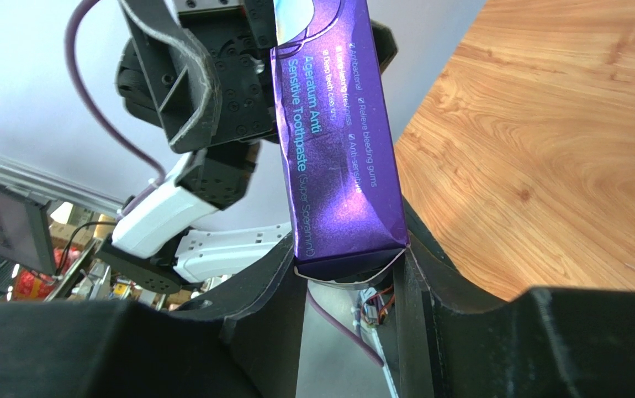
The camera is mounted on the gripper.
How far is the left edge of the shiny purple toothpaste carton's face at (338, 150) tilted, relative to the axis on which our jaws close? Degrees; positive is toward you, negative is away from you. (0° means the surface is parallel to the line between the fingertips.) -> -1
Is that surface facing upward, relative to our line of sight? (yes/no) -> Yes
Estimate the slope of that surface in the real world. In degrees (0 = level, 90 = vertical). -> 61°
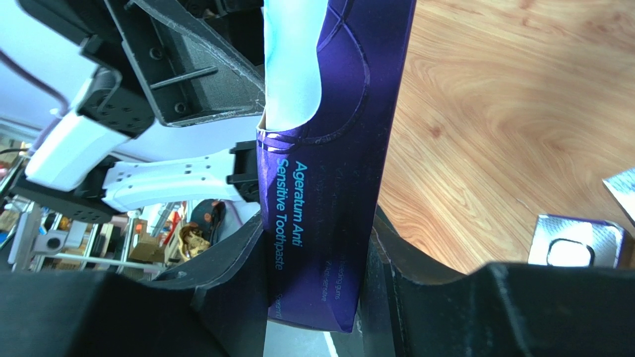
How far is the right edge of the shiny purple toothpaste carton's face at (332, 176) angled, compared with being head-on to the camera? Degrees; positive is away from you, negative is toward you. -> -5
